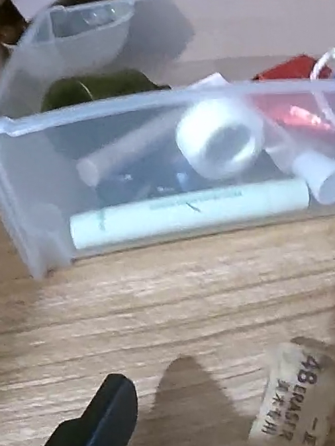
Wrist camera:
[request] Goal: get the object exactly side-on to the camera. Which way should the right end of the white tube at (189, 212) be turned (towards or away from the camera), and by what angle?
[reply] turn it towards the camera by 7 degrees
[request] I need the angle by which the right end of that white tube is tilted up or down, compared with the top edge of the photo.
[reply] up by 11 degrees
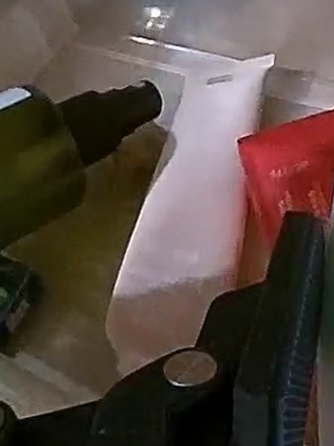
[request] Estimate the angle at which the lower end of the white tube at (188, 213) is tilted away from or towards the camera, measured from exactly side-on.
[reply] towards the camera by 36 degrees
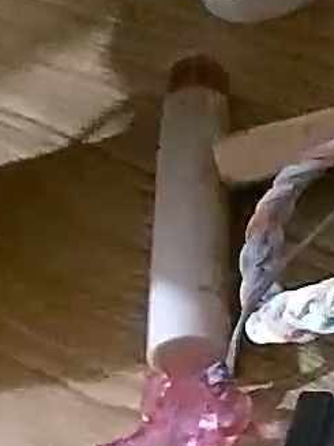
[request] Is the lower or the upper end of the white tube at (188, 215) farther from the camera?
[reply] the upper end
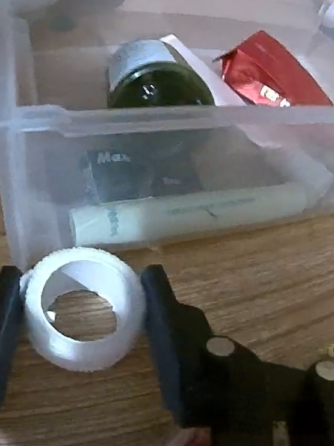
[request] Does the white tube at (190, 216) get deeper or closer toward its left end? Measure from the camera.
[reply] closer
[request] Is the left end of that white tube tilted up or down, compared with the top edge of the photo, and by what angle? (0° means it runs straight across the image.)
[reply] down by 8 degrees
